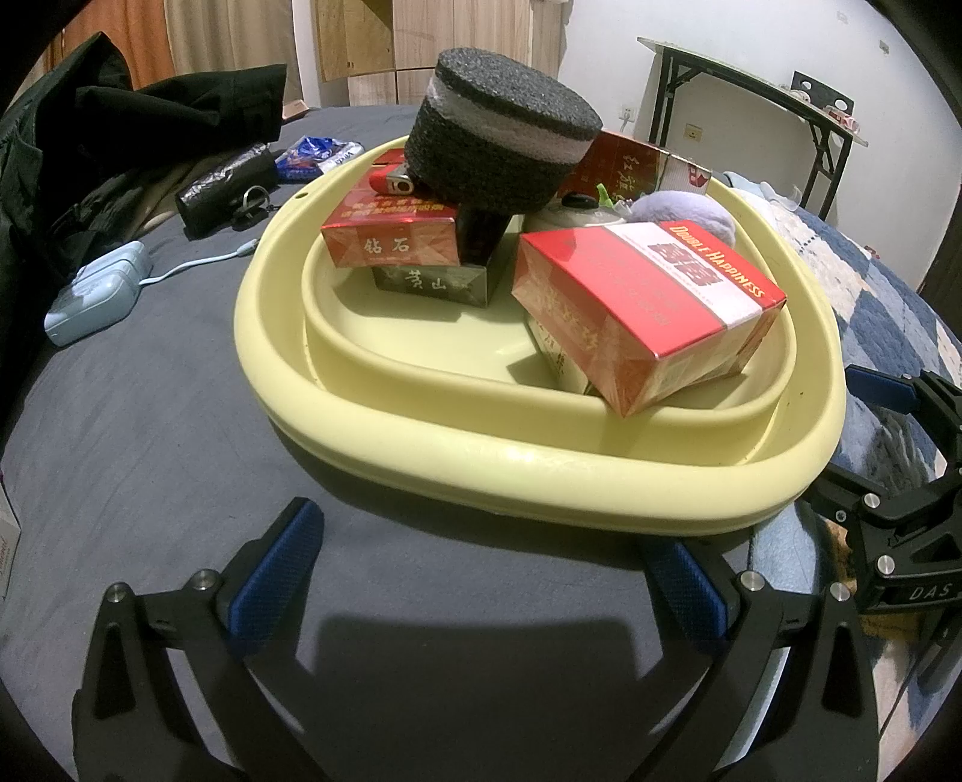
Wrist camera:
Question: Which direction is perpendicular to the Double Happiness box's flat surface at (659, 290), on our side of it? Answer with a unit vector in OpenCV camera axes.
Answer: x=0.06, y=-0.60, z=-0.79

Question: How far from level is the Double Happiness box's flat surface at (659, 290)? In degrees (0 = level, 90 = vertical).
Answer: 4°

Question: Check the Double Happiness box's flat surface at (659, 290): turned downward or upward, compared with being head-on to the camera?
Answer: up

